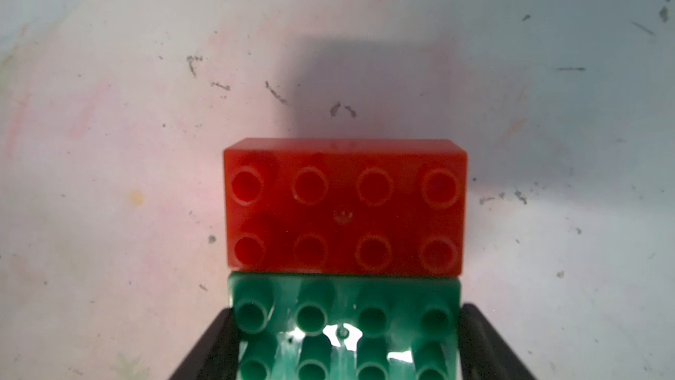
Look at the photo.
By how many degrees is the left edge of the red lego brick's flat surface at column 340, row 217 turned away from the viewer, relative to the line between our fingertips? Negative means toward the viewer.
2
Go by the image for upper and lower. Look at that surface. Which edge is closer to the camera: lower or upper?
The upper edge
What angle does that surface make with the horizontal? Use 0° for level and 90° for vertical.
5°
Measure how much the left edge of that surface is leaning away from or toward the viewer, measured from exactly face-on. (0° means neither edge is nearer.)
Away from the viewer by 2°
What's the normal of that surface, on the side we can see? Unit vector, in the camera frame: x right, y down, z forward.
[-0.04, 0.26, -0.96]
